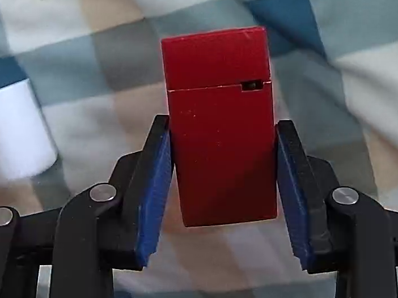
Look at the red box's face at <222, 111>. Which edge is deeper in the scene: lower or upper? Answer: Lower
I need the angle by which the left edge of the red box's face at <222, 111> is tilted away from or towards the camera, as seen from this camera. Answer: 1° away
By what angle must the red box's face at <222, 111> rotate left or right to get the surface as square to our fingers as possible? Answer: Turn it 1° right
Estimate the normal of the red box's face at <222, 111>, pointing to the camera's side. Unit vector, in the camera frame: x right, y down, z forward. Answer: x=-0.08, y=0.33, z=-0.94
